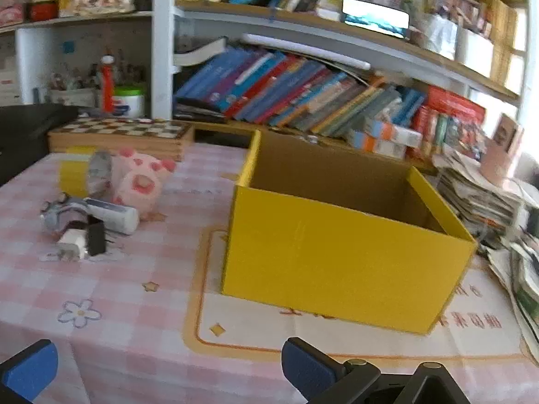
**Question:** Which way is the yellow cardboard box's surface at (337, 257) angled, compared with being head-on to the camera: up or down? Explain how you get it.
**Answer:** Normal (right, down, forward): (-0.06, 0.42, -0.90)
Result: Down.

